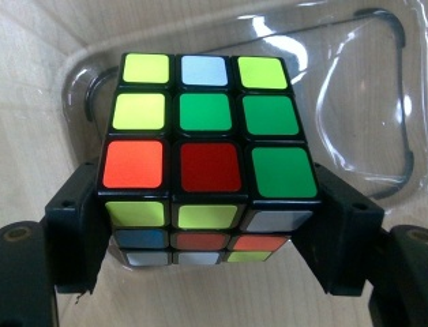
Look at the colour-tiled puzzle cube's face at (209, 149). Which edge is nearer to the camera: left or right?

the left edge

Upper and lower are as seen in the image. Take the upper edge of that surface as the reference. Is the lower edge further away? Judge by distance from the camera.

no

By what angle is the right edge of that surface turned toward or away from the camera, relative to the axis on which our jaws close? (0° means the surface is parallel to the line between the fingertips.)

0 degrees

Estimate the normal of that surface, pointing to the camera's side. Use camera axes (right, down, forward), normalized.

x=0.14, y=-0.50, z=-0.85

